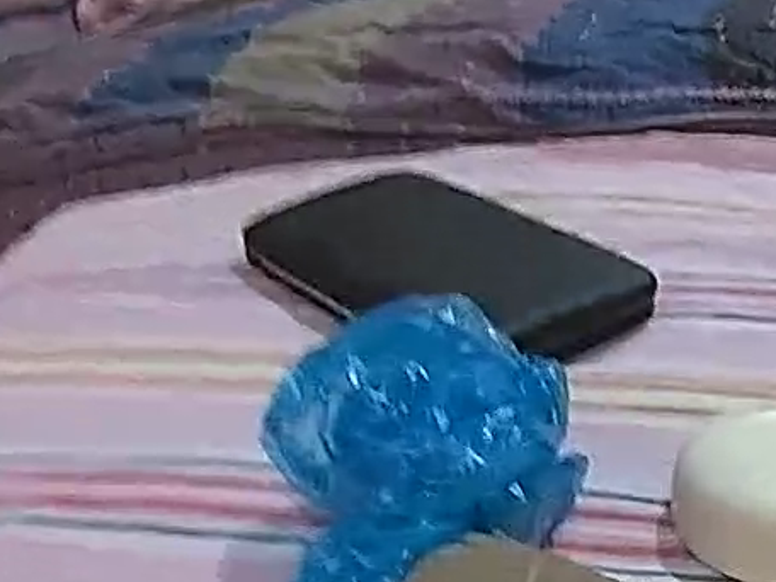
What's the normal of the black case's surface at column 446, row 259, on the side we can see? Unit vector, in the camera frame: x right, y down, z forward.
[-0.13, -0.88, -0.46]

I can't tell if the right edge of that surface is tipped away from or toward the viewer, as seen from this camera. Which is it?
toward

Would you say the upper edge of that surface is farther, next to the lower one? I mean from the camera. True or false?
true

